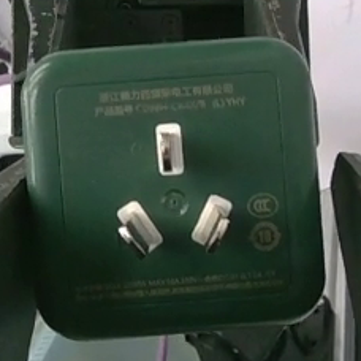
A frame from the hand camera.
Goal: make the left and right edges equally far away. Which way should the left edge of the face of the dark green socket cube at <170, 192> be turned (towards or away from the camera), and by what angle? 0 deg
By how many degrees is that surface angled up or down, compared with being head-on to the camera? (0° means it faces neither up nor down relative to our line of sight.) 3 deg down
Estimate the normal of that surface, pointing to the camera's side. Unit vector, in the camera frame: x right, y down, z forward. [0.01, 0.03, -1.00]
